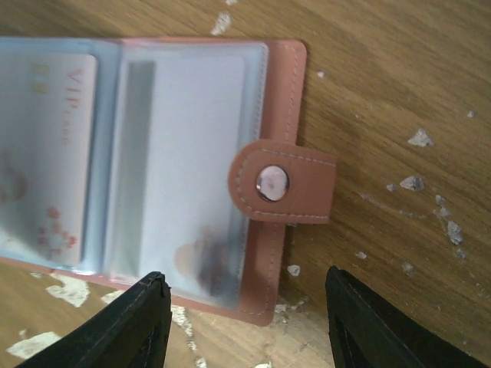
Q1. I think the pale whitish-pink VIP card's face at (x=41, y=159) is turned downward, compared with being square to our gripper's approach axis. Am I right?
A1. No

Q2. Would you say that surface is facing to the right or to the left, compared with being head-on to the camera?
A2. To the left

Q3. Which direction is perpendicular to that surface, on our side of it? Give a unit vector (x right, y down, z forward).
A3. [-0.23, 0.04, -0.97]

